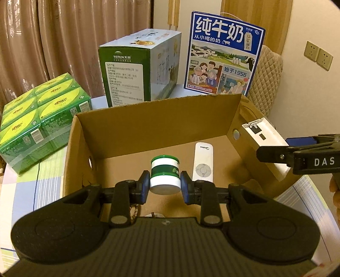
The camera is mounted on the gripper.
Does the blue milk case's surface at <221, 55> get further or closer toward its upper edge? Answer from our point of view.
closer

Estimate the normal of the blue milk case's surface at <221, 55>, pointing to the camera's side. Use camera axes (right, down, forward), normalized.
(-0.30, 0.68, -0.67)

